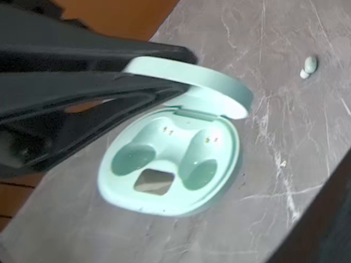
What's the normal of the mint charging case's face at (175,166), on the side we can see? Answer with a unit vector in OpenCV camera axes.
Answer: [-0.44, -0.37, -0.82]
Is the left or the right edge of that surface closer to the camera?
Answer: Right.
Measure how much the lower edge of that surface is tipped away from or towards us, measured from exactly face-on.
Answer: 20 degrees towards.
